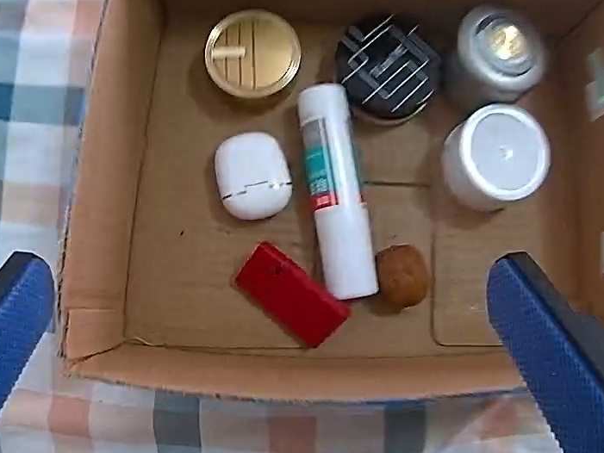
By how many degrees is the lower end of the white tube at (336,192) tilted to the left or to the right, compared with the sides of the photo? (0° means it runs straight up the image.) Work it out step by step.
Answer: Ends: lower (354,300); upper (317,84)
Result: to the right by 10 degrees
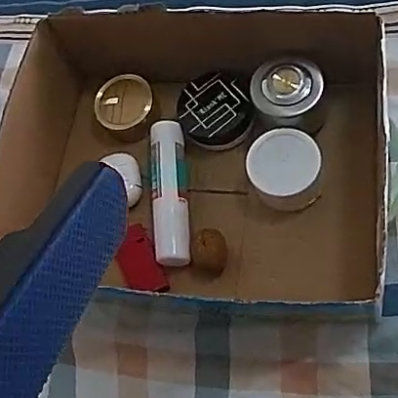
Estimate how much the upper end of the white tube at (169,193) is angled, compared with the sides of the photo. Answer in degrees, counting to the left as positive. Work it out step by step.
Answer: Ends: upper (166,120); lower (174,266)
Result: 3
